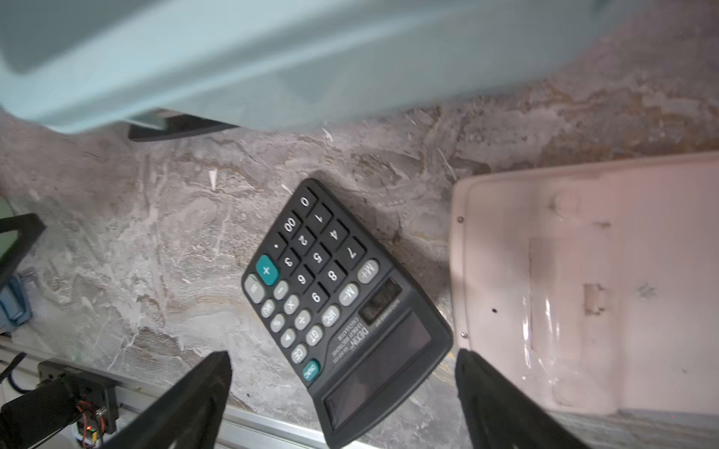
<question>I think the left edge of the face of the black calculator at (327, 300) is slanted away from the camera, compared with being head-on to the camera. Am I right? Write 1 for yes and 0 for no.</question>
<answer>1</answer>
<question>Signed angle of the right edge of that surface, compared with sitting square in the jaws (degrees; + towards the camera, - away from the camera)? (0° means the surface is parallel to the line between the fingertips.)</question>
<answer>31</answer>
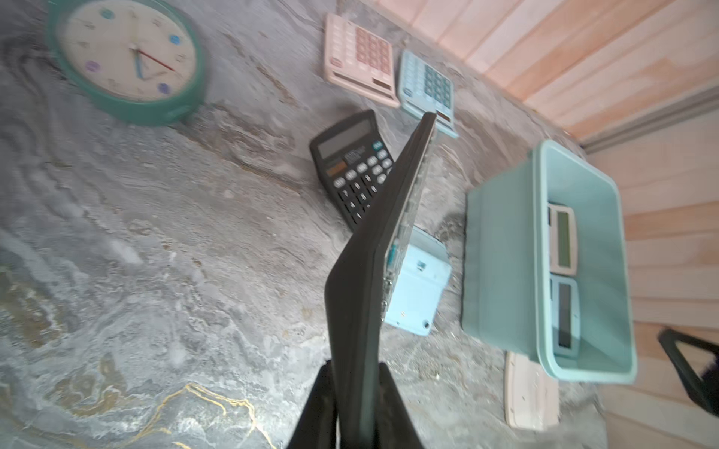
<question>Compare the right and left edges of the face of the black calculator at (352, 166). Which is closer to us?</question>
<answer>left</answer>
